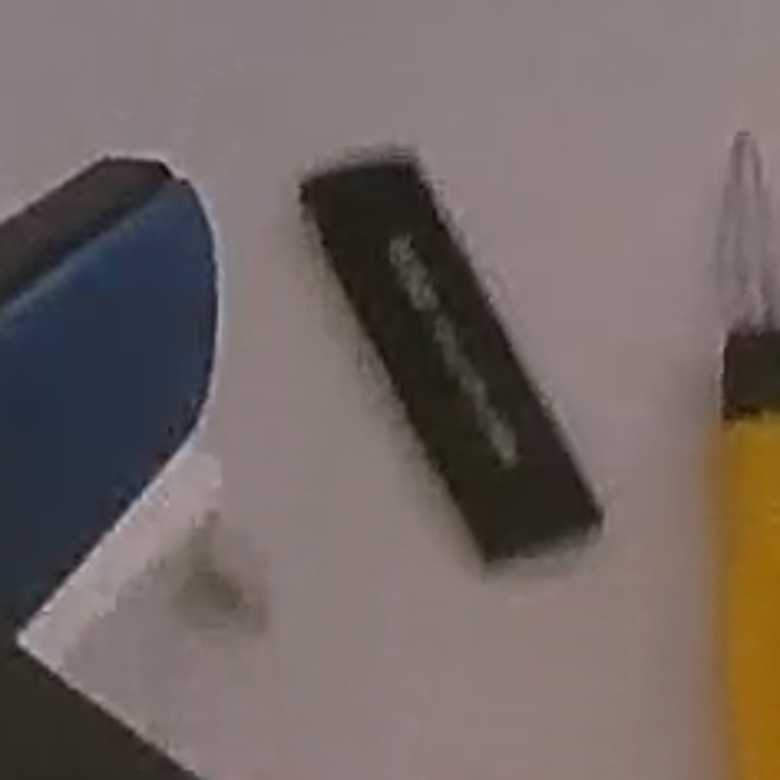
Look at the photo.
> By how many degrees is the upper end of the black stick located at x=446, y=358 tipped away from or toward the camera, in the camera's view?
away by 23°
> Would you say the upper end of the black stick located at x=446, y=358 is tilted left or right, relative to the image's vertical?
left
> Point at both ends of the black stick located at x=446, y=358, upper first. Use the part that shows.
x=351, y=150 and x=545, y=563
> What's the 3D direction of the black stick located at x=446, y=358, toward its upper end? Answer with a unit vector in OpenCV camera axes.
x=-0.37, y=-0.84, z=0.38
